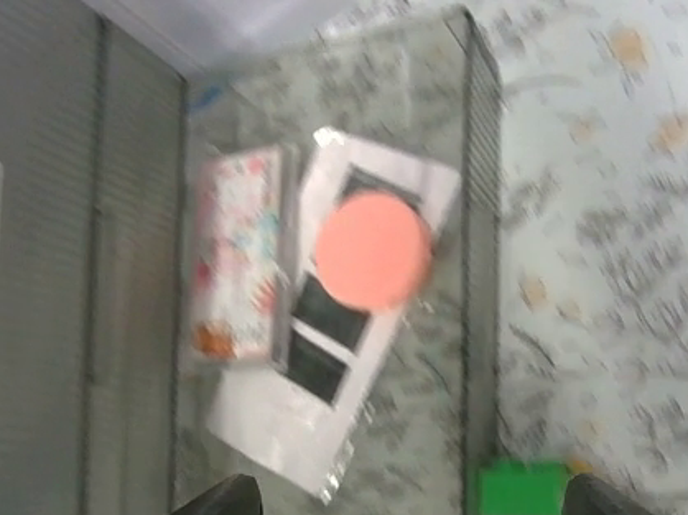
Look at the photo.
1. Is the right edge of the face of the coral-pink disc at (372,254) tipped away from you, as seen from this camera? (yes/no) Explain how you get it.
Normal (right, down, forward): (-0.42, -0.24, -0.87)
Result: no
